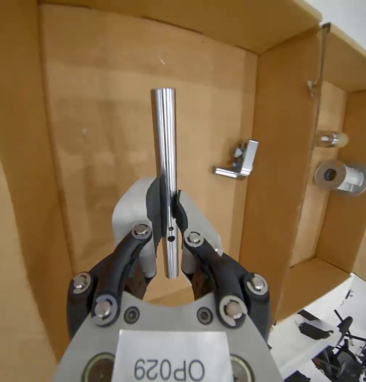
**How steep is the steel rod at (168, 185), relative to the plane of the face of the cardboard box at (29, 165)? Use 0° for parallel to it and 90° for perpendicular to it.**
5 degrees.

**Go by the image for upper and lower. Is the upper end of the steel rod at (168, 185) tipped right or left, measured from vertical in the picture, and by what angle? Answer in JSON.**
{"direction": "left", "degrees": 3}

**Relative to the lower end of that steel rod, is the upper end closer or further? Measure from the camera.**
Closer.

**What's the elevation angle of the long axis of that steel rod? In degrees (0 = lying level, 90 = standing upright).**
7 degrees.

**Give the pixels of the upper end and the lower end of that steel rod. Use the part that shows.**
(163, 87) and (174, 278)

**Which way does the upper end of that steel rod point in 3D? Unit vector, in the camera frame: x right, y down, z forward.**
x=-0.02, y=-0.92, z=-0.40

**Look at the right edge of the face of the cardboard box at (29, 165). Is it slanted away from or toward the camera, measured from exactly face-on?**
Away.

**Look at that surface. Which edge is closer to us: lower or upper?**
Lower.

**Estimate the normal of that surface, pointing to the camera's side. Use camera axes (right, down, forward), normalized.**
x=0.94, y=-0.07, z=0.33

